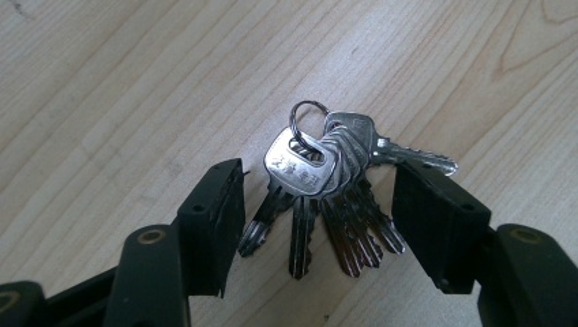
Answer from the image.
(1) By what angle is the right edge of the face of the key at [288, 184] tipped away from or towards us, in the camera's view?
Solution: towards us by 7°
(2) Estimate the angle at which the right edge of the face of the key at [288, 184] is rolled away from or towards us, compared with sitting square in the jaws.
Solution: towards us by 7°
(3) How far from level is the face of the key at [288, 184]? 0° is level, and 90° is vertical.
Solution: 5°
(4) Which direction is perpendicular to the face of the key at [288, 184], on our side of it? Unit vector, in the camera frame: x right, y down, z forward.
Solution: [-0.12, -0.14, -0.98]
